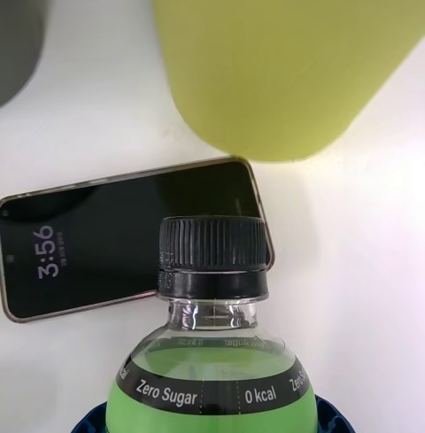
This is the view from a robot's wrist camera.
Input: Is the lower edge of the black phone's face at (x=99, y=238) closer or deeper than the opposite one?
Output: closer
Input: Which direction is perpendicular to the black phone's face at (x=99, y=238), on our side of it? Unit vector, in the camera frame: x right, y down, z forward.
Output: x=0.04, y=-0.39, z=-0.92
